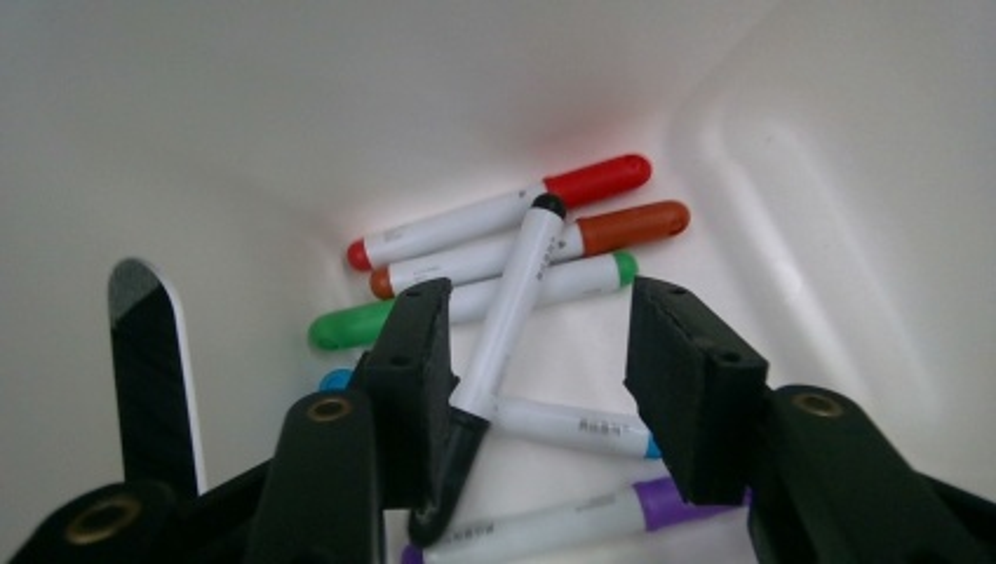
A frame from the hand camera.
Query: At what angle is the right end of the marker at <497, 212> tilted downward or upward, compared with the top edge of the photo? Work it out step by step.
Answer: Ends: right <648, 161>; left <349, 263>
Result: 19 deg upward.
